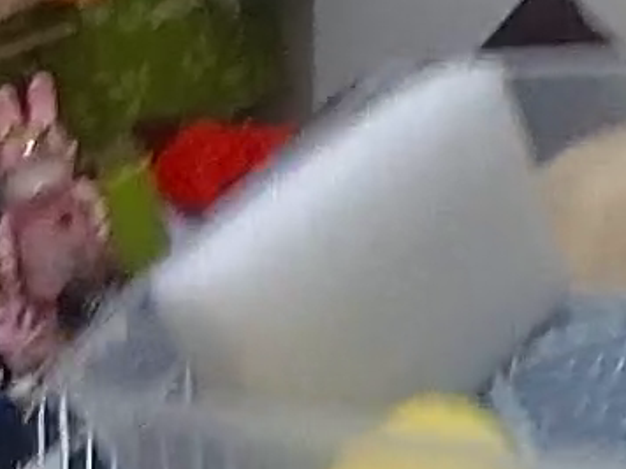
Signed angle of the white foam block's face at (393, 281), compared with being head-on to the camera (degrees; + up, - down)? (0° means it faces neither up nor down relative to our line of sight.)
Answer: -5
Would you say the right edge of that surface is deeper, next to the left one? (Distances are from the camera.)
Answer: Yes.
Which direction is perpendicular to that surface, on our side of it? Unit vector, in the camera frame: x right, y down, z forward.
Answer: x=0.60, y=0.03, z=-0.80
